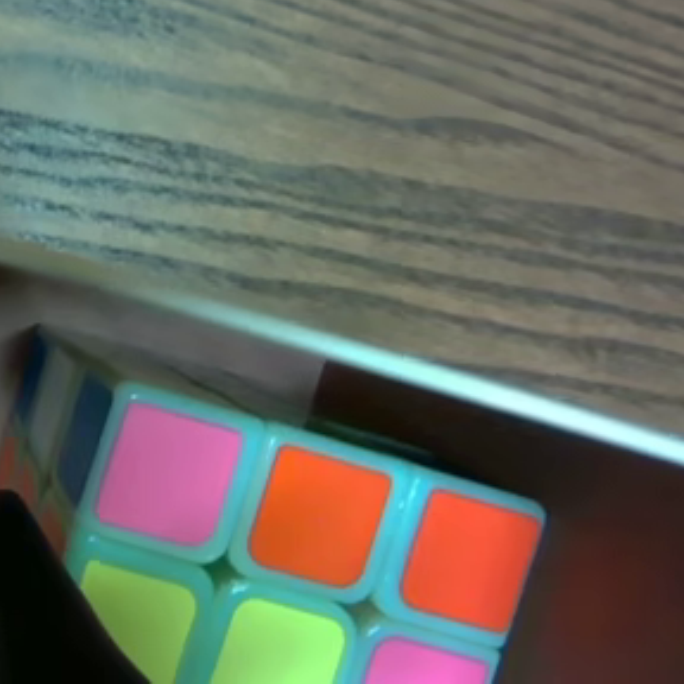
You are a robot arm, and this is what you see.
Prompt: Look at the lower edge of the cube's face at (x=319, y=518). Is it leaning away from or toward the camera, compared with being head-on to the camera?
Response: Away from the camera.

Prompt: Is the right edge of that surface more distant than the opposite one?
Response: Yes.

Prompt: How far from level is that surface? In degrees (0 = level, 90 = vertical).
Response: 2°.

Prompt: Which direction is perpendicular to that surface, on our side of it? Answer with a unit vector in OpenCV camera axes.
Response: x=0.50, y=0.09, z=-0.86

